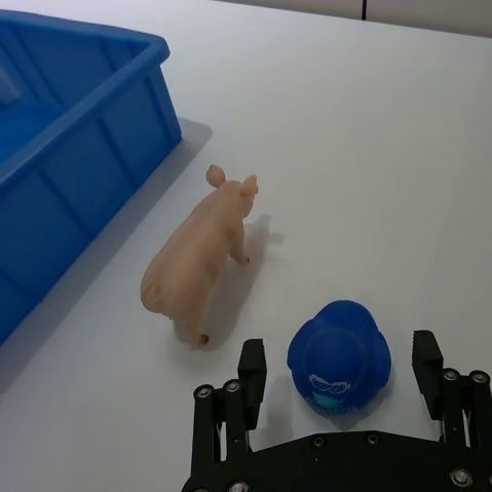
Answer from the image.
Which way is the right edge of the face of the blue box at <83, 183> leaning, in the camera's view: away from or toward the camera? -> Away
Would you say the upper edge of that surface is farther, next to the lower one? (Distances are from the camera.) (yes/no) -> No
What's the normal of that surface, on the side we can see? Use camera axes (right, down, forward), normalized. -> [0.90, 0.29, -0.33]
